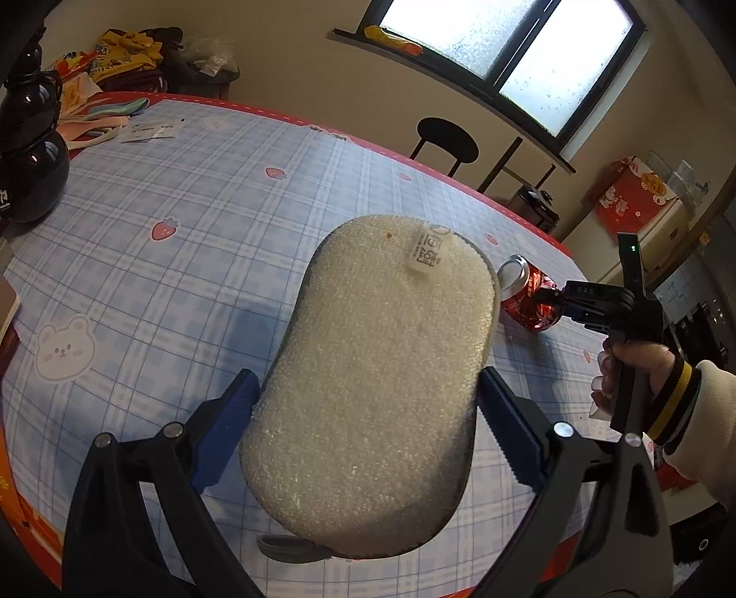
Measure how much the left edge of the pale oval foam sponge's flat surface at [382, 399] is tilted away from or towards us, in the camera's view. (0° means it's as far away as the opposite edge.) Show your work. Normal (right, down, forward): x=0.06, y=-0.47, z=-0.88
Result: 6 degrees towards us
